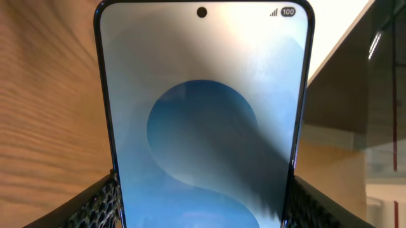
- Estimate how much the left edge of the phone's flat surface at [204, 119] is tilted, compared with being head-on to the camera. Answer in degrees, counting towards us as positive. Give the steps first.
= Normal (right, down, forward): [-0.05, 0.28, -0.96]
Result: -3
